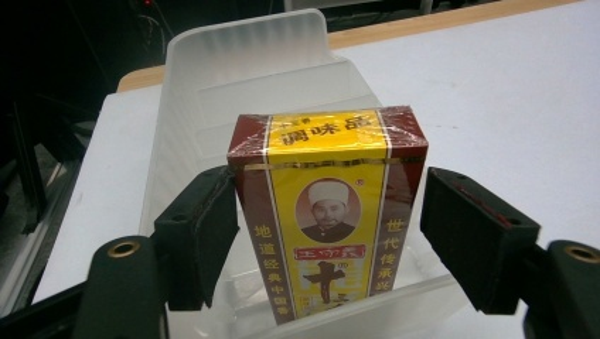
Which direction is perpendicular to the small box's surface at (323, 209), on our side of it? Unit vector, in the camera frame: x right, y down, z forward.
x=0.00, y=0.49, z=-0.87
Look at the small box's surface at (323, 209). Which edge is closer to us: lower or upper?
upper
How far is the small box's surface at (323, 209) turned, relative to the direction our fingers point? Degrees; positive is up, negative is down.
-12
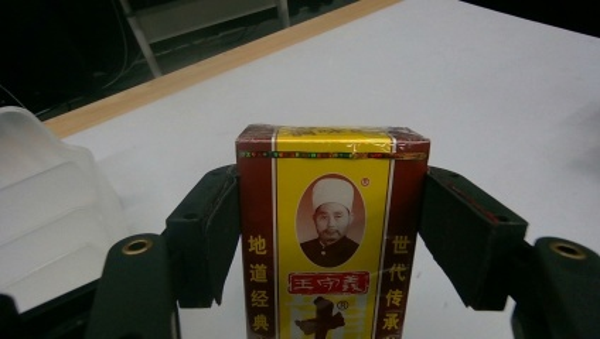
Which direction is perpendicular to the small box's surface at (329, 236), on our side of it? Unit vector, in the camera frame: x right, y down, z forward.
x=0.01, y=0.24, z=-0.97
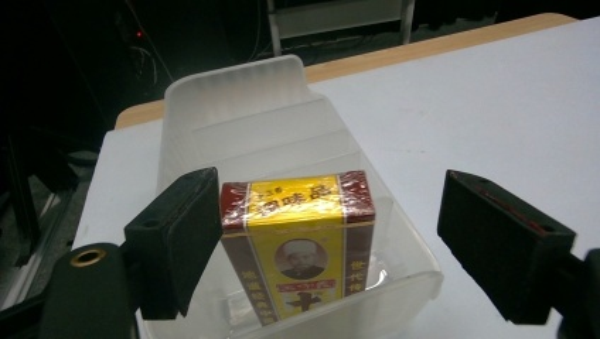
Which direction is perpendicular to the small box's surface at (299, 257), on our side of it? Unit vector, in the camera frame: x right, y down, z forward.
x=0.03, y=0.66, z=-0.75
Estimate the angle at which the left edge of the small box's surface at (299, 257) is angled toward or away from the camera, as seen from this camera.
toward by 3 deg
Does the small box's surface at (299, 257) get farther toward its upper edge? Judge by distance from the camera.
nope
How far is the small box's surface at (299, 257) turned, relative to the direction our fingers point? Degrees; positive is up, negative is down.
-24
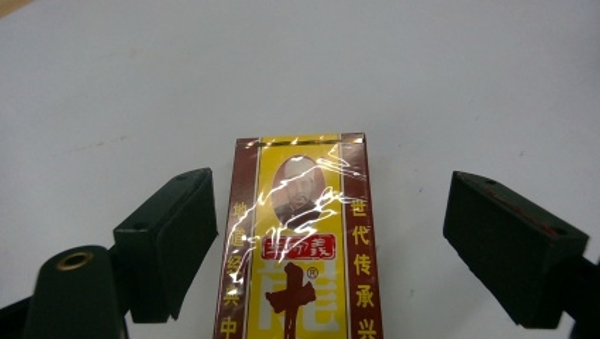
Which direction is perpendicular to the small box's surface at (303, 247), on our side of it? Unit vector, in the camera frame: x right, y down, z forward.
x=-0.10, y=-0.44, z=-0.89
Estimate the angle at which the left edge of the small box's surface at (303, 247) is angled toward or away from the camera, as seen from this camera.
away by 5 deg
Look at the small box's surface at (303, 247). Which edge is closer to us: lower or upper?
lower
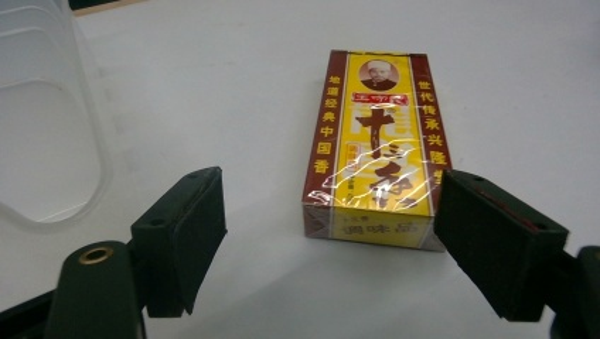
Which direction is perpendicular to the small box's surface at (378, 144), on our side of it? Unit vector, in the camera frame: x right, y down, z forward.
x=-0.04, y=-0.66, z=-0.75
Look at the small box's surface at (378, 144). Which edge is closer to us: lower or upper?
lower
